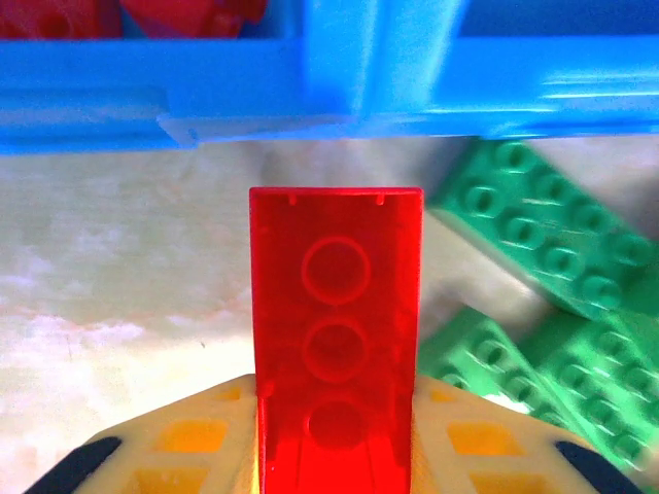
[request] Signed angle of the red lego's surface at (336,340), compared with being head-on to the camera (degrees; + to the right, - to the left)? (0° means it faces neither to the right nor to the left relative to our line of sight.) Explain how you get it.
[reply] Normal (right, down, forward): [0.01, 0.08, -1.00]
Result: 2
